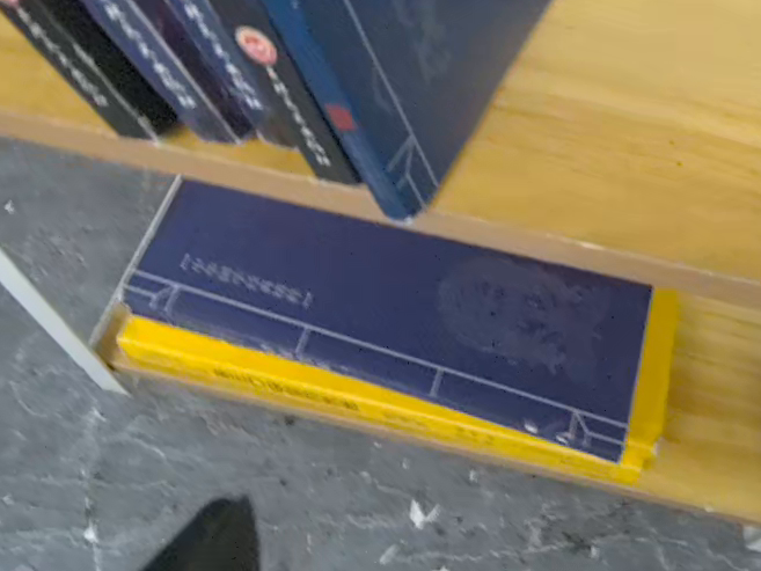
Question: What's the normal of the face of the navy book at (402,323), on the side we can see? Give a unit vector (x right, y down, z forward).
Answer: (-0.11, -0.29, -0.95)

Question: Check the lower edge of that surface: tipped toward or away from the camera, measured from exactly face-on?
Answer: Toward the camera

